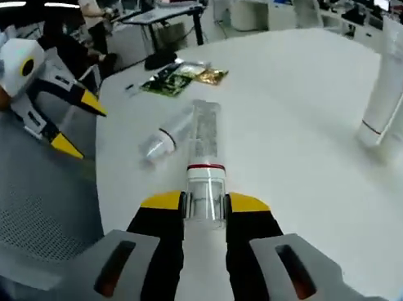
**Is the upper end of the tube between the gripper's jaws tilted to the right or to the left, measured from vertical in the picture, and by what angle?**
1° to the left

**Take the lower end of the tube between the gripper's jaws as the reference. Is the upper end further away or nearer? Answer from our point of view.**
Further away

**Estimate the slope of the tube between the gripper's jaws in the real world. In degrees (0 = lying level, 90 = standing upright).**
2°

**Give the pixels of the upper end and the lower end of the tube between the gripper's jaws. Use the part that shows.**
x=204, y=100 and x=206, y=228

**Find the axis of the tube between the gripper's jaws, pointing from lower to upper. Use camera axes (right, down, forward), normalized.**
[0.01, -0.81, 0.59]

